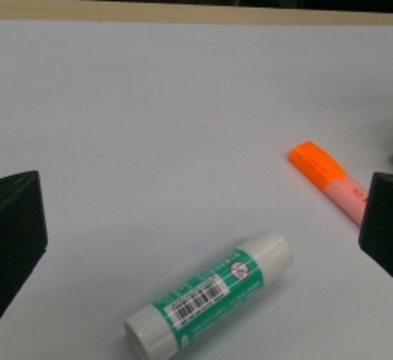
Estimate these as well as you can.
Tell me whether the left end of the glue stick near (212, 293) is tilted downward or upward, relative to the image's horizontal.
Down.
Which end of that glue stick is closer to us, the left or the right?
Left.
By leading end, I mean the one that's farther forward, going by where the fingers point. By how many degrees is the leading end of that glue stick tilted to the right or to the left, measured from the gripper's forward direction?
Right by 54°.
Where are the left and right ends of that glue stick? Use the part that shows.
(134, 350) and (285, 239)
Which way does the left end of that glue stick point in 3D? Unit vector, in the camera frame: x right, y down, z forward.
[-0.77, 0.39, -0.52]
